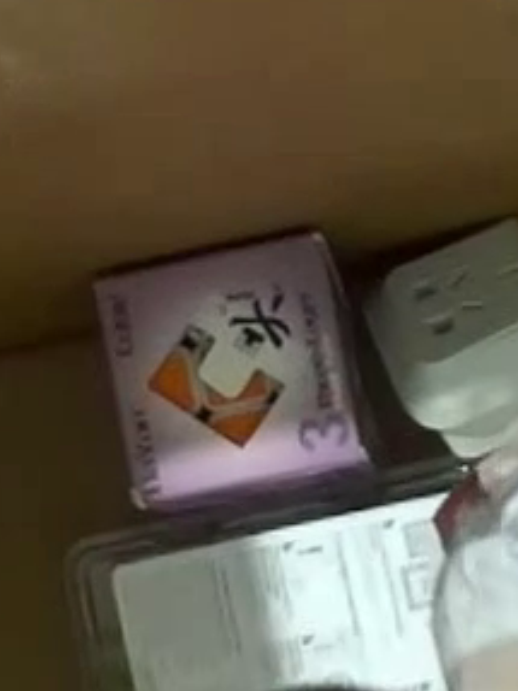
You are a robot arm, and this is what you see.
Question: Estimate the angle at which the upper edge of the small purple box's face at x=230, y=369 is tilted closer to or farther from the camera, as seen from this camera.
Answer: 9° farther

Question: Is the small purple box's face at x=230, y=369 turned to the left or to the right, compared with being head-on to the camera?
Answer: left

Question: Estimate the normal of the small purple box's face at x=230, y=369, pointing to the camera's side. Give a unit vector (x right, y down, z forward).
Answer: x=-0.16, y=-0.16, z=-0.97

